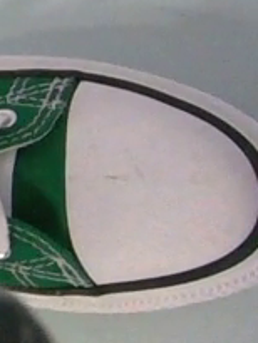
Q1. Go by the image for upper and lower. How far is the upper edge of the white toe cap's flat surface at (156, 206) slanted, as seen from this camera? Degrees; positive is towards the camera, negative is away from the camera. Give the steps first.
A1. Normal (right, down, forward): (0.04, 0.08, -1.00)
Result: 7

